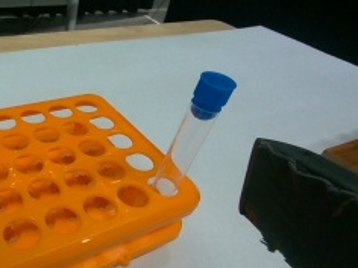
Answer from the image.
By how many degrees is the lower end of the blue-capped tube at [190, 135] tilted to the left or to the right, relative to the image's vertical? 27 degrees left.
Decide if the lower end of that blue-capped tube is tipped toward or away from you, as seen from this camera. Away.
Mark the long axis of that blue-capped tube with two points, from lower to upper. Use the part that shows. [160, 193] and [221, 74]
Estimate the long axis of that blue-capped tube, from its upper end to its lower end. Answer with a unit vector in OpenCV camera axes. (-0.34, 0.77, 0.54)
